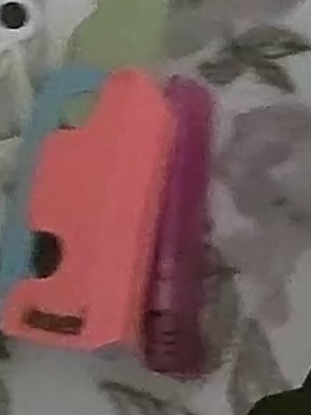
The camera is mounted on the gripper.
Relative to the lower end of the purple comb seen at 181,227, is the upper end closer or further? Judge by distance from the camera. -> Further
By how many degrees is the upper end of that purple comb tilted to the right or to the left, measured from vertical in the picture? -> Right by 6 deg
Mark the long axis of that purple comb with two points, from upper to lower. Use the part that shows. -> 202,80 and 169,375
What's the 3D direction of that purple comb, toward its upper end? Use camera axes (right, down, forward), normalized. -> (0.14, -0.94, 0.30)
